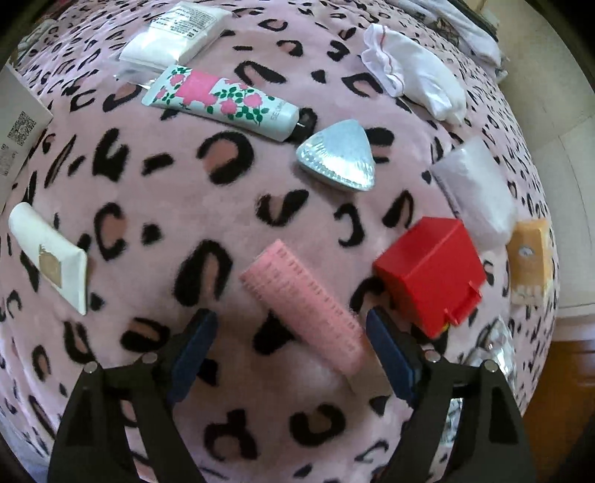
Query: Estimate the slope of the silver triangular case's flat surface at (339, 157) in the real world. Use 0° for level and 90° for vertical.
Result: 12 degrees
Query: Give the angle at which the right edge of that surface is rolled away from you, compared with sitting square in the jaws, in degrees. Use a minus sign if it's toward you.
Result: 0
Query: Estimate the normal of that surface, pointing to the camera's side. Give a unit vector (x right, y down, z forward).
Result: [0.03, -0.05, -1.00]
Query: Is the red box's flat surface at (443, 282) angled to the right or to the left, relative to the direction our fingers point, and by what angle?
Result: 0 degrees
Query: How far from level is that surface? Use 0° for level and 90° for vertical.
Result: 15 degrees
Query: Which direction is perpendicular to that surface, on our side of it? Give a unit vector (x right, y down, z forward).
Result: [0.04, 0.06, -1.00]
